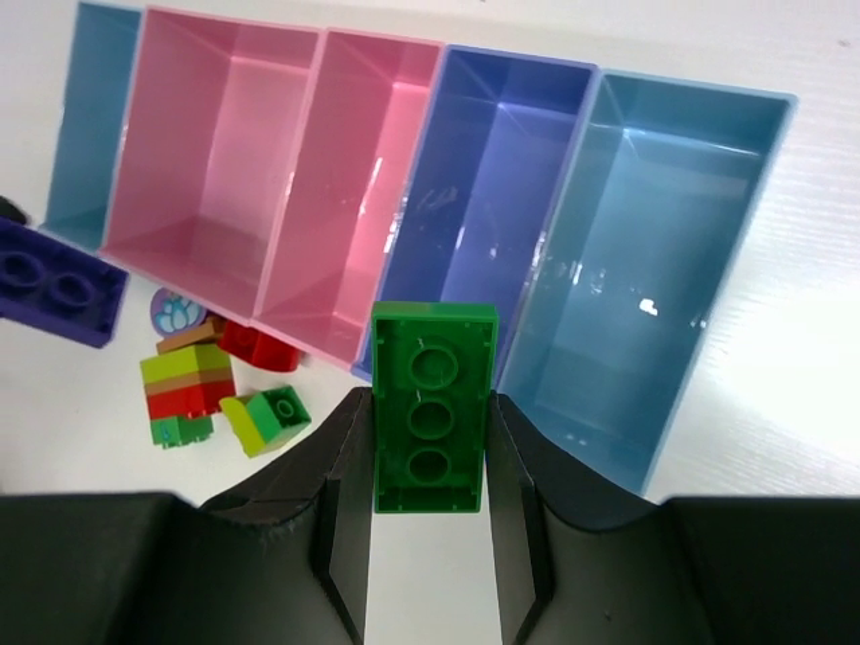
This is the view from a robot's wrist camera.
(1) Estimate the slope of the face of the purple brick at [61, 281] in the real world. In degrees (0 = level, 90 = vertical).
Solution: 78 deg
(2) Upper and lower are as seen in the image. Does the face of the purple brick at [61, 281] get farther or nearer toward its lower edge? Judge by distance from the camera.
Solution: Nearer
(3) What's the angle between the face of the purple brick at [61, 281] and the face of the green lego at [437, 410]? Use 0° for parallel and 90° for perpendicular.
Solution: 60 deg
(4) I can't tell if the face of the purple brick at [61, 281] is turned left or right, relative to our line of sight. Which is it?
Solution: Right
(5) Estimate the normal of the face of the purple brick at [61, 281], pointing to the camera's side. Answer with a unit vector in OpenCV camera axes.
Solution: [0.74, -0.30, -0.61]
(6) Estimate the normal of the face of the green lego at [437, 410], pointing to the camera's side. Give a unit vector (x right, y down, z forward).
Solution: [0.03, 0.32, -0.95]
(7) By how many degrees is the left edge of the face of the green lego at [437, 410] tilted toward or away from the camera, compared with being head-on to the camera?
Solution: Toward the camera by 3 deg
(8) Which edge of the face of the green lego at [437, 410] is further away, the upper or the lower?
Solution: The lower edge
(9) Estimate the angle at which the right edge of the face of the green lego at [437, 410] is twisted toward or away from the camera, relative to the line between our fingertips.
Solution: Away from the camera by 2 deg
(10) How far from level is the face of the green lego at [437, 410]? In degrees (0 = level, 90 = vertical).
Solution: 33 deg
